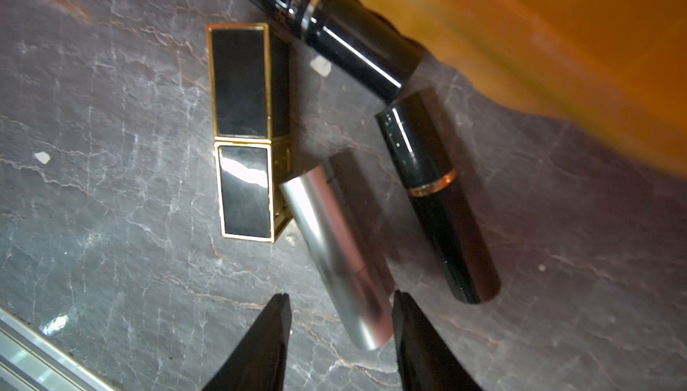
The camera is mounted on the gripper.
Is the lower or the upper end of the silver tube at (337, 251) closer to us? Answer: The upper end.
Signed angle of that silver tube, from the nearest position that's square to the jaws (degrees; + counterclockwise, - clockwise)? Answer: 28
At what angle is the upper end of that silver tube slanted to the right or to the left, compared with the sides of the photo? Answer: To the left by 27°.
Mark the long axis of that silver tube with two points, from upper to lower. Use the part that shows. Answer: (298, 174) and (383, 344)
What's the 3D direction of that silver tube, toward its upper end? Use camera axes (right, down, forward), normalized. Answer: (-0.44, -0.86, -0.24)
